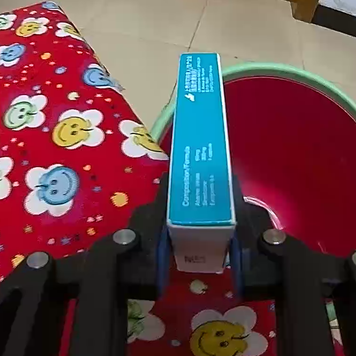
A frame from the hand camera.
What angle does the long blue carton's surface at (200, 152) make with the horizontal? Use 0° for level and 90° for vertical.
9 degrees

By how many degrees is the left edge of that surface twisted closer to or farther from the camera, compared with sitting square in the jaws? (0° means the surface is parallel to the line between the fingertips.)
farther by 1 degree

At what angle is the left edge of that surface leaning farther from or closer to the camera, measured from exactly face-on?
farther by 1 degree

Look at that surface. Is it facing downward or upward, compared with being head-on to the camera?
up

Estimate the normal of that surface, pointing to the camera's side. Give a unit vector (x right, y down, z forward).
[-0.08, -0.53, -0.84]

